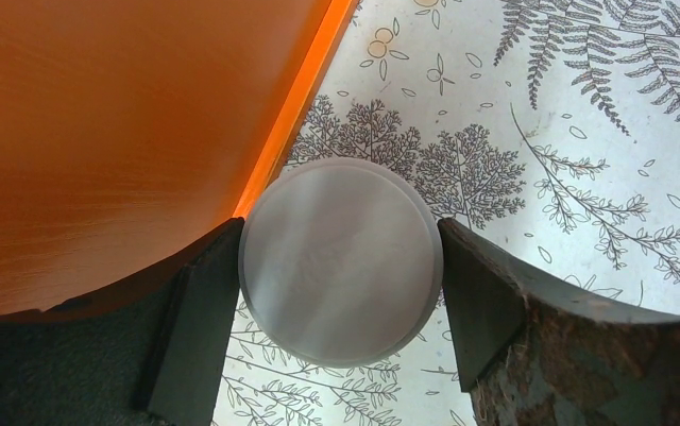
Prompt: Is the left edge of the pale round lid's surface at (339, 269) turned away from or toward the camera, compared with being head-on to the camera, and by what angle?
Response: away by 6 deg

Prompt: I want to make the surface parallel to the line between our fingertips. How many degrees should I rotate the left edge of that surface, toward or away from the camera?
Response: turn it toward the camera by 5 deg

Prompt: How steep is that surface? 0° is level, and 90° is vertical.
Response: 3 deg

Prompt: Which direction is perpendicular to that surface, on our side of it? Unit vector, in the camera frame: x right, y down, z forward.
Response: x=-0.10, y=0.02, z=-0.99

